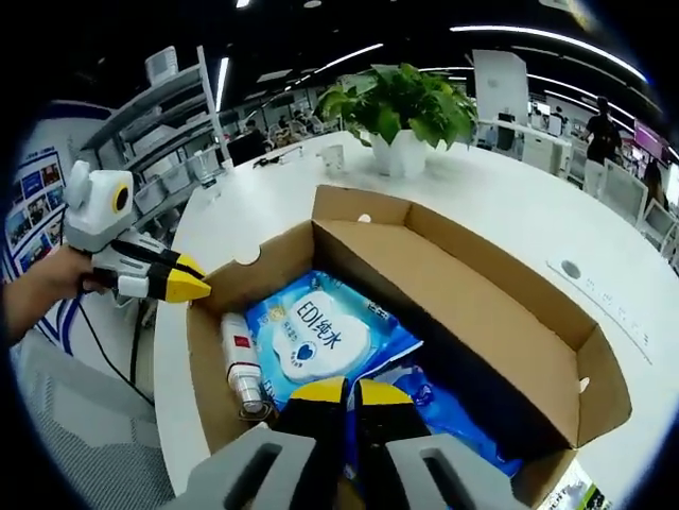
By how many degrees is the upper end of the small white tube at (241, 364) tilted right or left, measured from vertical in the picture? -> 12 deg left.
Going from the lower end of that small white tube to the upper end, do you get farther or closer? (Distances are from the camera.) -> Farther.
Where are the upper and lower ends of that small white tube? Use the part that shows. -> (232, 313) and (254, 413)
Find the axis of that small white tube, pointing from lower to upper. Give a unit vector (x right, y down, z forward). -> [-0.42, -0.54, 0.73]
